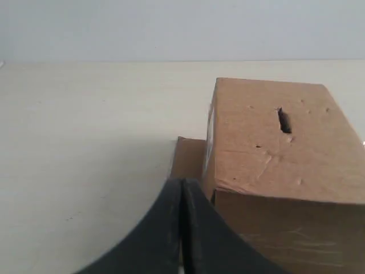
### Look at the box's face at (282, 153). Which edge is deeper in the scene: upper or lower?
The upper edge.

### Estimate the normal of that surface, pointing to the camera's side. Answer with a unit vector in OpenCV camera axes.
(0.00, -0.79, -0.62)

